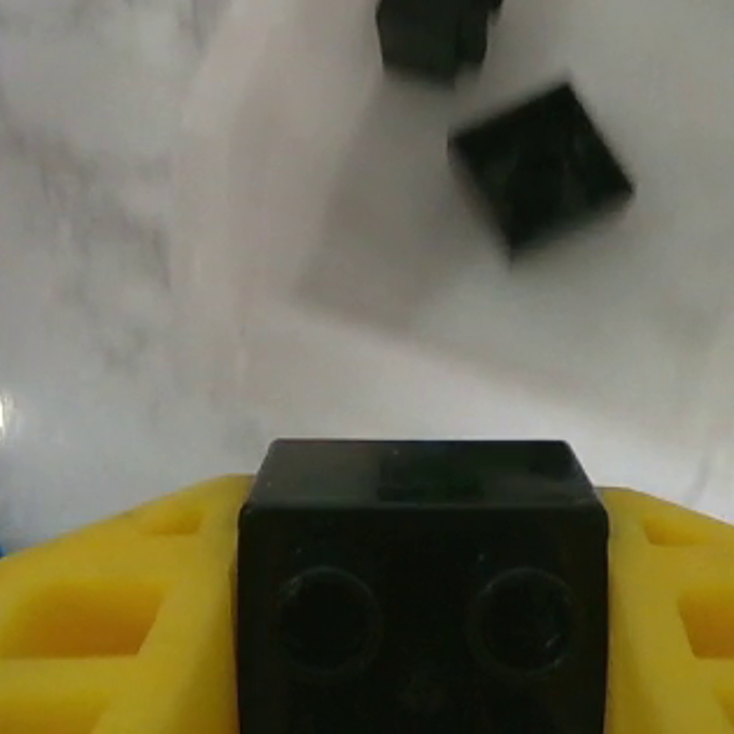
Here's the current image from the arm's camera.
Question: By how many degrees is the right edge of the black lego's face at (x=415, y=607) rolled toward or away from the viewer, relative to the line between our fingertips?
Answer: away from the viewer by 2 deg

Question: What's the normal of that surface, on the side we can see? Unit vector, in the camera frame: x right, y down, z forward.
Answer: [-0.03, 0.04, -1.00]

